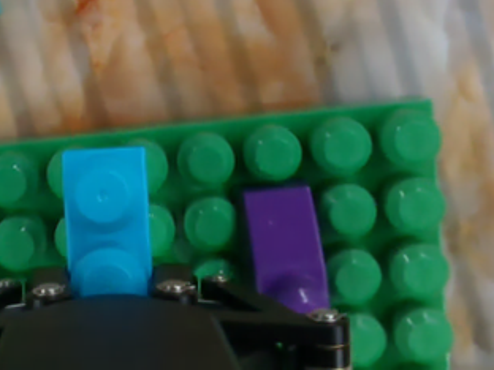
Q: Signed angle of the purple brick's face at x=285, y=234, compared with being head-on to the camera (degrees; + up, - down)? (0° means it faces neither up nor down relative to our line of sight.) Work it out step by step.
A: Normal (right, down, forward): x=0.03, y=-0.22, z=-0.98
Result: 9
